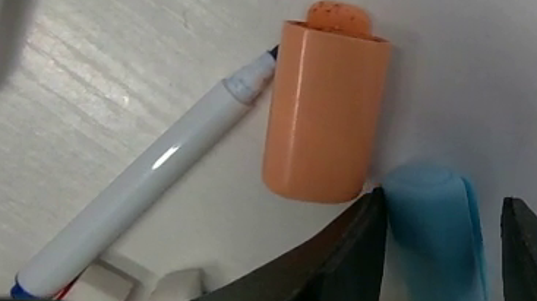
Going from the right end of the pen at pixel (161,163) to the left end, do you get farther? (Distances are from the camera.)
Yes

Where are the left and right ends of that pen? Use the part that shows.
(16,299) and (280,52)

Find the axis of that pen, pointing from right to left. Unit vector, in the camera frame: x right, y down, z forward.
(-0.69, 0.67, 0.28)

